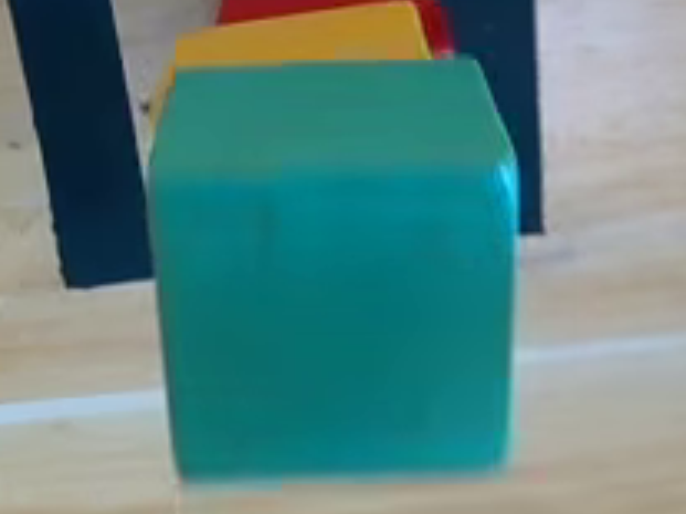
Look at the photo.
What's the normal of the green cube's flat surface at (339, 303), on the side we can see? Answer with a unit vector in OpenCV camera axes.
[0.04, 0.44, -0.90]
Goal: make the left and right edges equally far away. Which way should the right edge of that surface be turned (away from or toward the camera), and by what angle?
Turn it toward the camera by 2 degrees.
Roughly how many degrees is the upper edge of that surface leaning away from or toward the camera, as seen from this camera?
Toward by 28 degrees.
